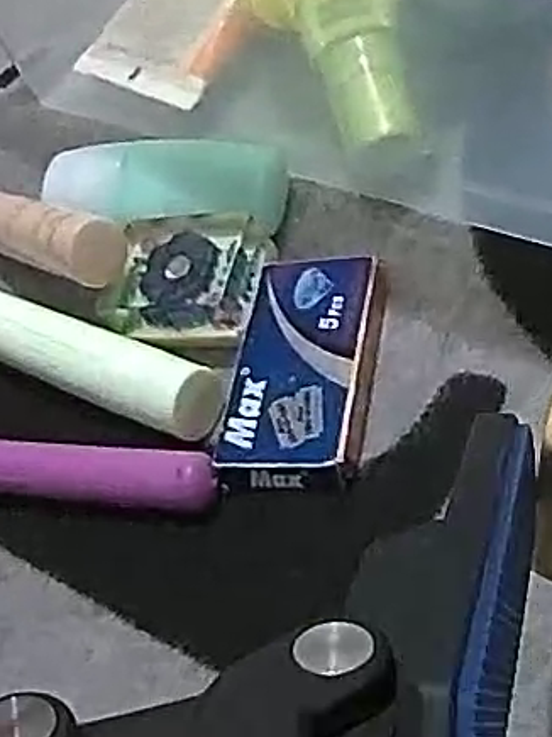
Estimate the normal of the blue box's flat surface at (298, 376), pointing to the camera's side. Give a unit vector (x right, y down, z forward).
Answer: (-0.38, -0.51, -0.77)
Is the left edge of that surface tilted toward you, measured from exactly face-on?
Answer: No.
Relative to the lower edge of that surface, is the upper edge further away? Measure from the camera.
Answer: Yes.
